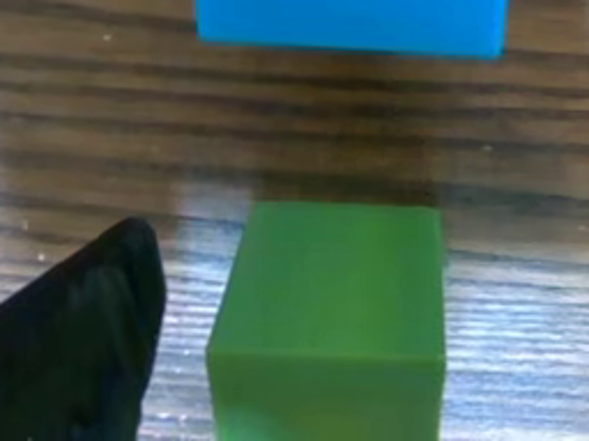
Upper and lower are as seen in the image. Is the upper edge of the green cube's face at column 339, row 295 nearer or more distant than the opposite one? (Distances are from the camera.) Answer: More distant
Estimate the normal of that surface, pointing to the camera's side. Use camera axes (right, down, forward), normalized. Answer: x=-0.03, y=-0.77, z=-0.64
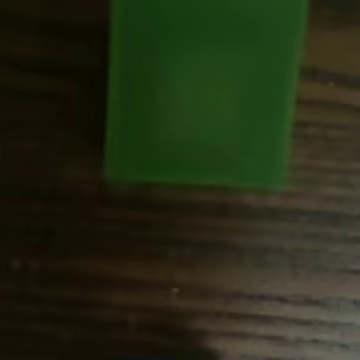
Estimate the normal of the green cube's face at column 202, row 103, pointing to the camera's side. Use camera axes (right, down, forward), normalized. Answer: x=-0.01, y=0.05, z=-1.00
